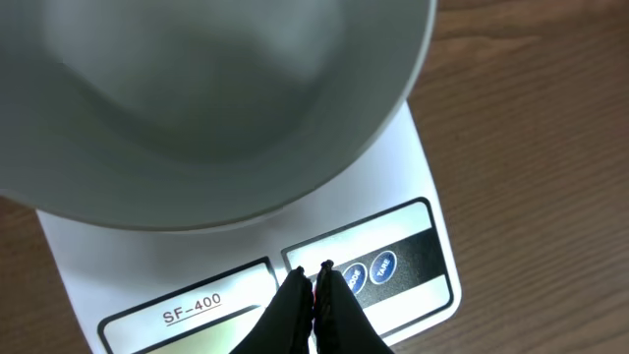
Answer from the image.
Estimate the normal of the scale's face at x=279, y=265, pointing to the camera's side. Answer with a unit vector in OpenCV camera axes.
(0.19, 0.07, -0.98)
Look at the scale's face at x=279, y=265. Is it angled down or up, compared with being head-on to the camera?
down
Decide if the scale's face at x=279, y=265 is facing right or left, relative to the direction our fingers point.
right
